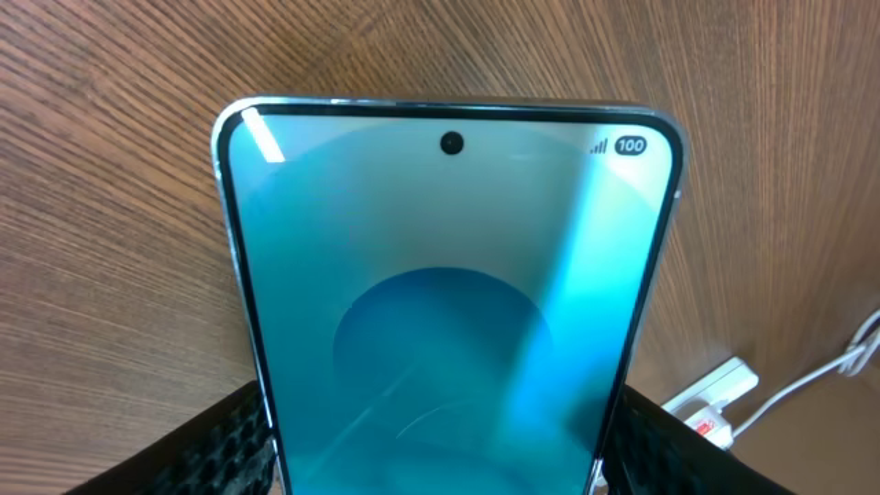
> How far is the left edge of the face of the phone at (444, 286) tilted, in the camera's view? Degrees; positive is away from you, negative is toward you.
0
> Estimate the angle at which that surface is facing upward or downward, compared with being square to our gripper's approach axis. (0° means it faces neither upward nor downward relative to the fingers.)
0°
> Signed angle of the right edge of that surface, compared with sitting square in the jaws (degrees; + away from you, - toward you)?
-1
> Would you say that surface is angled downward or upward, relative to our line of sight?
down
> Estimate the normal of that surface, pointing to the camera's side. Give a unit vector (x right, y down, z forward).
(-0.01, 0.43, -0.90)
